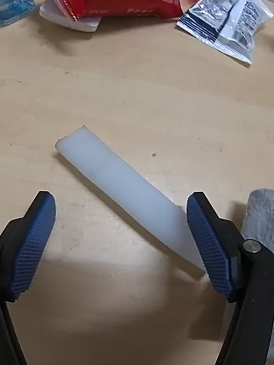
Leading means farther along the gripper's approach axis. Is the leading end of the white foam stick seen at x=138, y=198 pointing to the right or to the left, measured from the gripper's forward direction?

To the left.

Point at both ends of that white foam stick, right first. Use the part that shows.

x=210, y=262 and x=67, y=131

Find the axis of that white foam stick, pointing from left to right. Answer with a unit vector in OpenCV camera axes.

(0.73, 0.68, -0.01)

